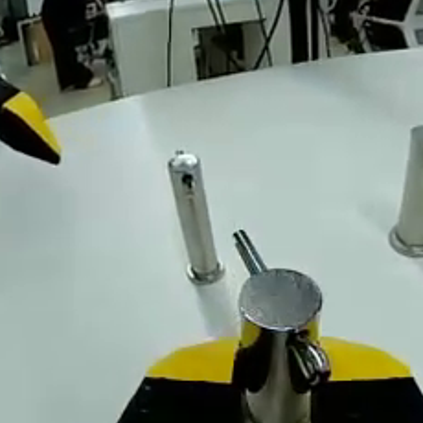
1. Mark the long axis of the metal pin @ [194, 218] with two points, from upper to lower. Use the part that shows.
[182, 152] and [207, 284]
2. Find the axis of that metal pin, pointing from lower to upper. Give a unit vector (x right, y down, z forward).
(-0.12, -0.80, -0.59)
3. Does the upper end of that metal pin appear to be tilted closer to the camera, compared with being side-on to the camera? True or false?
true
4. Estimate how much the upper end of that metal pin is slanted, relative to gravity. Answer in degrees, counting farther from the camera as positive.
-3
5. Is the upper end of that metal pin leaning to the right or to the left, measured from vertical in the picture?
left
